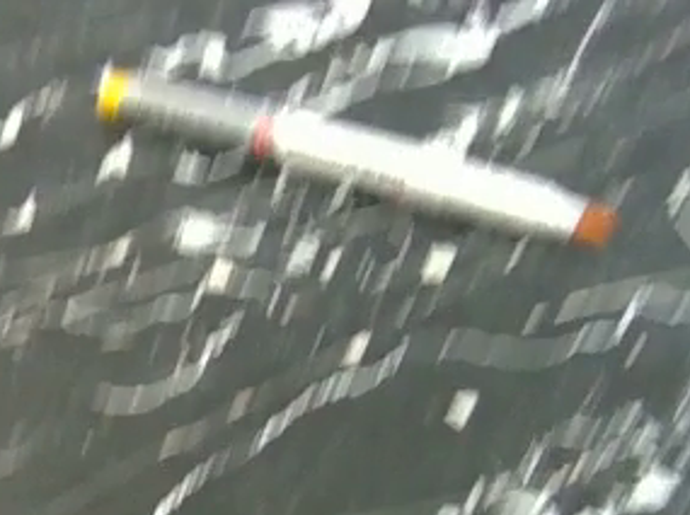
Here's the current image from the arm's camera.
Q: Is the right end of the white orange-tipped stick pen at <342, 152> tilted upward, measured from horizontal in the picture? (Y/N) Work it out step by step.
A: Ends: right <613, 230>; left <100, 83>
Result: N
